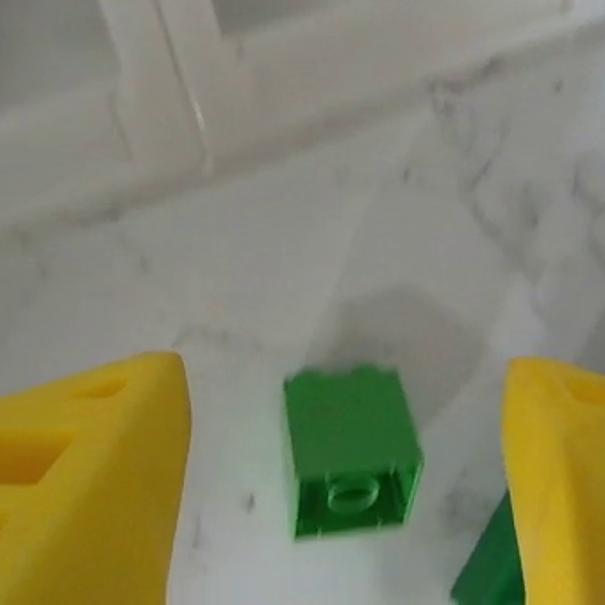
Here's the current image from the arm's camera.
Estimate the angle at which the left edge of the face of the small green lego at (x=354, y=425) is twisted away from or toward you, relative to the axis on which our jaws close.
5° toward me.

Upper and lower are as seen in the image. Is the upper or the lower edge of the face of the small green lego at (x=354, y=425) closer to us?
The lower edge.

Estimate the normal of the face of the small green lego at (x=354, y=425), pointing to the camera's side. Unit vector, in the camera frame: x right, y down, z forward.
x=0.04, y=-0.72, z=-0.69

